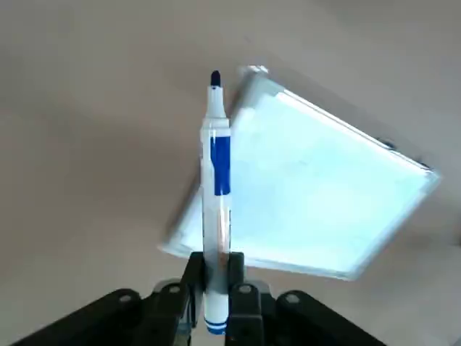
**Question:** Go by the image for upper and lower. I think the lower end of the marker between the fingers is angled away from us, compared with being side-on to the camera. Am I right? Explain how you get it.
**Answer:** Ends: lower (216, 334); upper (214, 70)
Axis, upper to lower (right, down, forward): x=0.00, y=0.98, z=0.18
Result: Yes.

